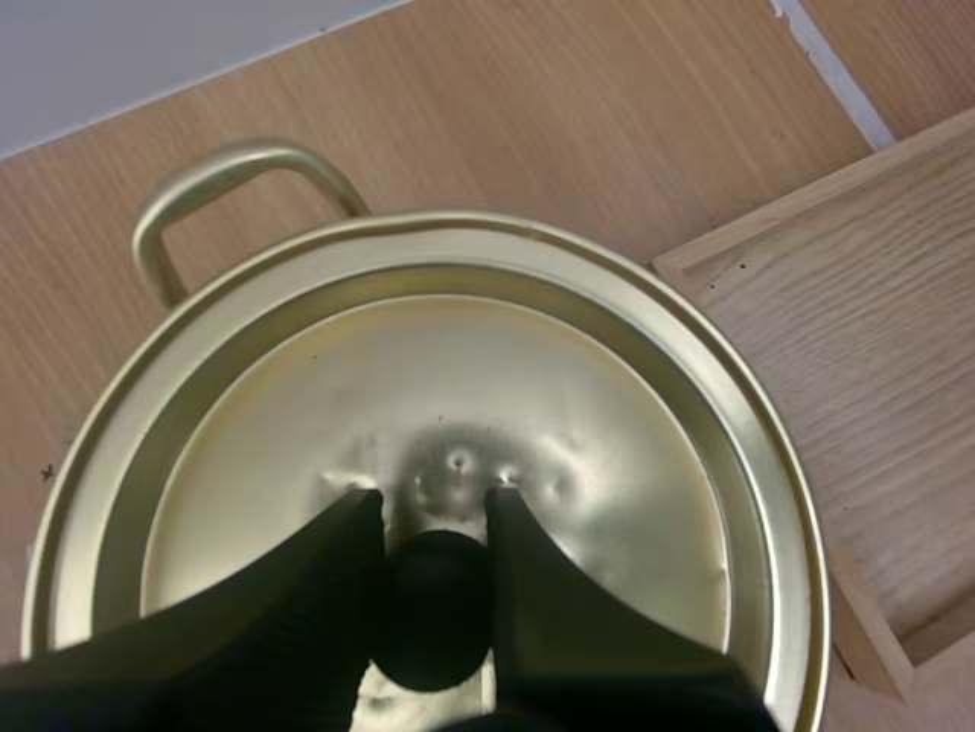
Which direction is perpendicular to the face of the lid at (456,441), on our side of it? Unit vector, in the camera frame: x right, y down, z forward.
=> x=0.03, y=-0.15, z=-0.99
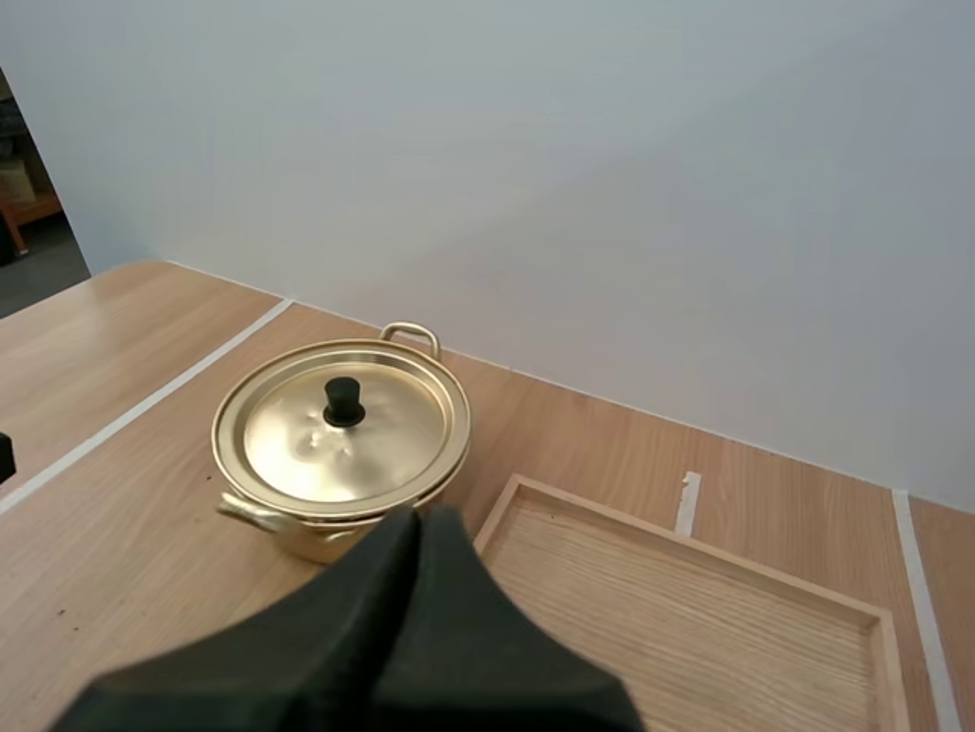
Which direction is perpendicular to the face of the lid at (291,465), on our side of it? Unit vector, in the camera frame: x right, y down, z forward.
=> x=0.08, y=-0.79, z=-0.61
